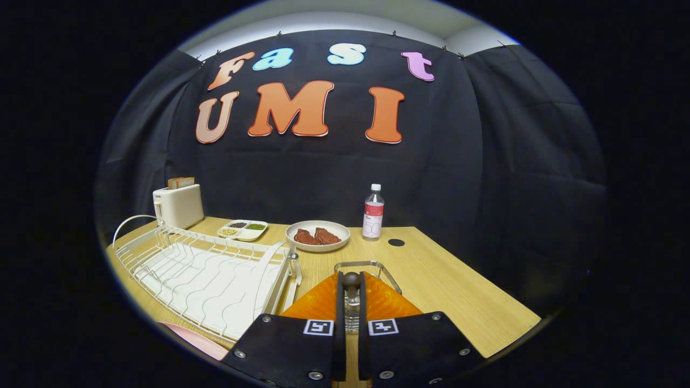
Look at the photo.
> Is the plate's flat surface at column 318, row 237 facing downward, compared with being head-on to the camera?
no
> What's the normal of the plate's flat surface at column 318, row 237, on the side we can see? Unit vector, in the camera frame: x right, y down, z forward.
[0.03, -0.98, -0.19]
